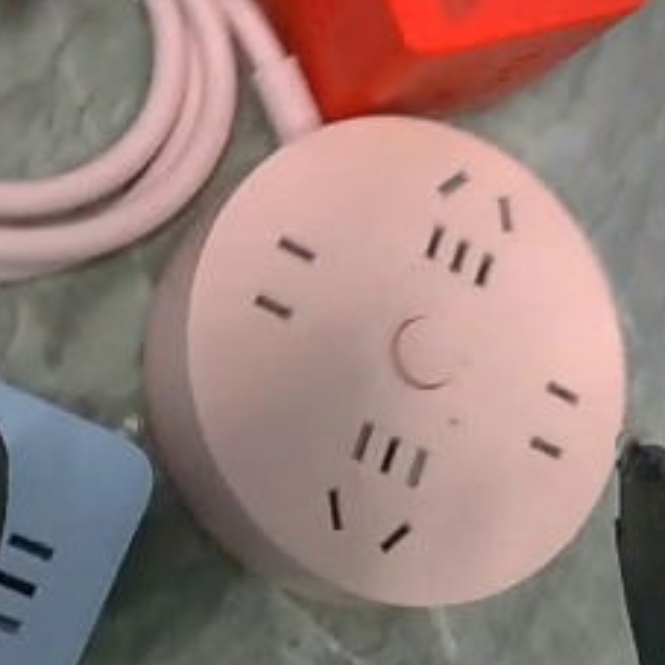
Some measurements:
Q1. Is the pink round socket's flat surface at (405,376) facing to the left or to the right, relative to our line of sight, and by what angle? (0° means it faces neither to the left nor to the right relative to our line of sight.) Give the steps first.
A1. Normal (right, down, forward): [0.41, -0.18, -0.89]
Result: 28° right

